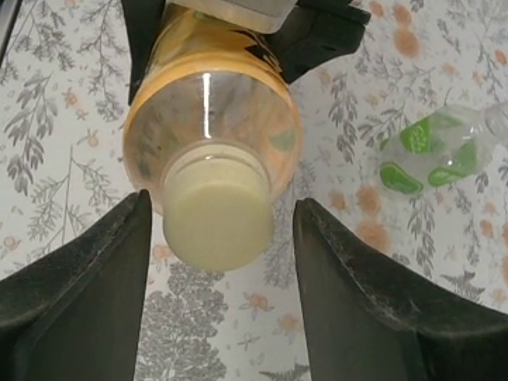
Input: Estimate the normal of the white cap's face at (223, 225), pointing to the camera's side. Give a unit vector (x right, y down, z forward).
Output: x=0.05, y=0.58, z=-0.81
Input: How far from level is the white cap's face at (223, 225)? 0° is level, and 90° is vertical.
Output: 55 deg
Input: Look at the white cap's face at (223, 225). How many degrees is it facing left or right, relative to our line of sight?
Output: 0 deg
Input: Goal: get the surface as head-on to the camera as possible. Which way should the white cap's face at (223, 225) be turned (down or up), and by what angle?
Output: Turn it up by 39 deg
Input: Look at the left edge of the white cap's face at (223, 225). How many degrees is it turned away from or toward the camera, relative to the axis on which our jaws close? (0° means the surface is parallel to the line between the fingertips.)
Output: Toward by 1 deg
